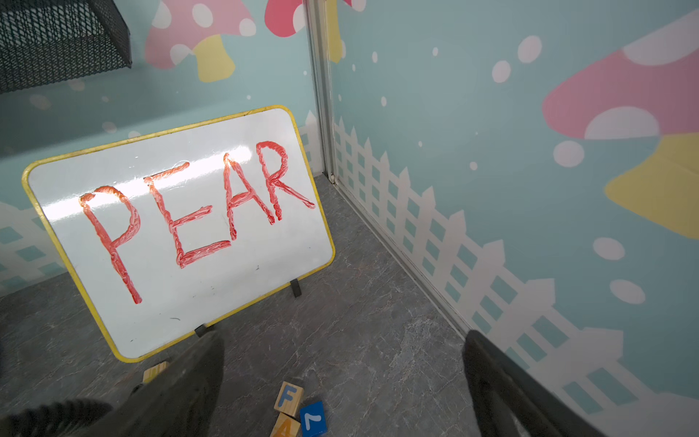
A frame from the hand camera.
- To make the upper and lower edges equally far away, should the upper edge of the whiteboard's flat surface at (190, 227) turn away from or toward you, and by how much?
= Turn it 7° away from me
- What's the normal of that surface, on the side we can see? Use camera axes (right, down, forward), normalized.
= x=0.42, y=0.09, z=-0.90
